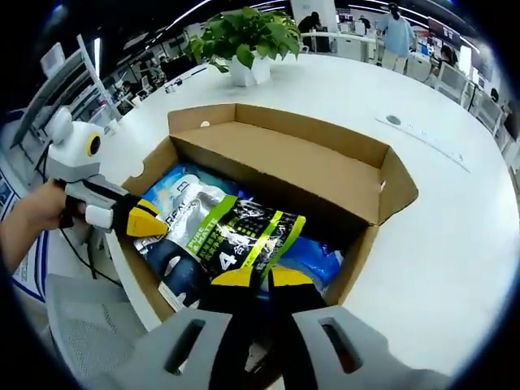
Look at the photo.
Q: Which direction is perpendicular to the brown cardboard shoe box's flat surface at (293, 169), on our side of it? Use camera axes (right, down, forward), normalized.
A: (0.10, -0.82, -0.56)
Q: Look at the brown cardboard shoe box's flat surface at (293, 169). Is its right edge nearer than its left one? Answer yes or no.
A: no
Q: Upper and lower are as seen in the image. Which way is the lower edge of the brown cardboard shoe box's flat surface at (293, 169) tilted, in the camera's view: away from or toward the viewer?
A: toward the viewer
